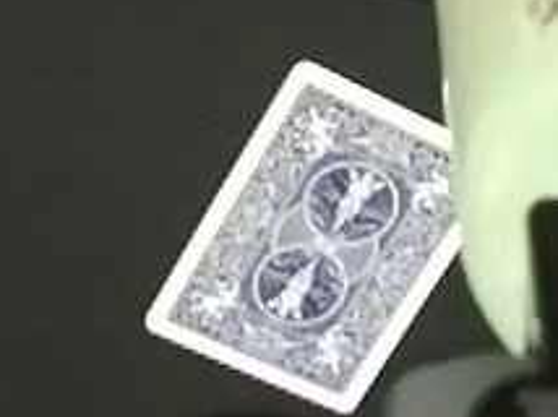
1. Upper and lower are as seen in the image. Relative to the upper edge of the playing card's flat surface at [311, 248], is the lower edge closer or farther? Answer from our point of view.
Farther.
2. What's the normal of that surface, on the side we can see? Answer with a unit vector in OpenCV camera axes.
x=0.02, y=0.50, z=-0.87
